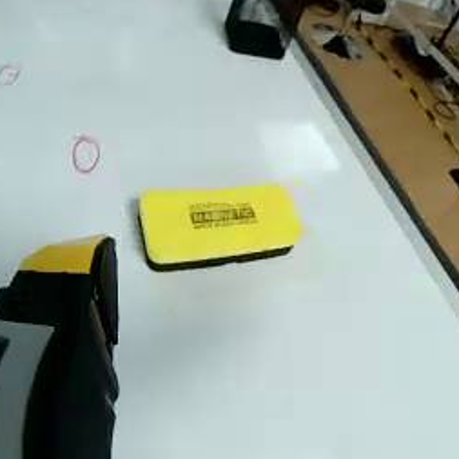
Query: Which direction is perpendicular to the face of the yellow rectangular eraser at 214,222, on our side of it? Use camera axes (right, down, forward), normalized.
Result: (0.21, -0.48, -0.85)
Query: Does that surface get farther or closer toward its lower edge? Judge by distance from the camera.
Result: closer
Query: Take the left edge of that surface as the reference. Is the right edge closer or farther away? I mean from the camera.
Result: farther away
